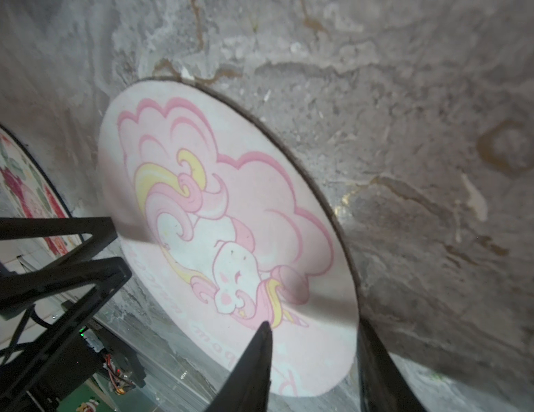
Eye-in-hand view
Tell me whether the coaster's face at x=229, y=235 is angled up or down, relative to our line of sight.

down

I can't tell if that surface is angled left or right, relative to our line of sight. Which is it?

left

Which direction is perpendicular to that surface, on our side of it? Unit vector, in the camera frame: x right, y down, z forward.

x=-0.60, y=0.40, z=-0.69

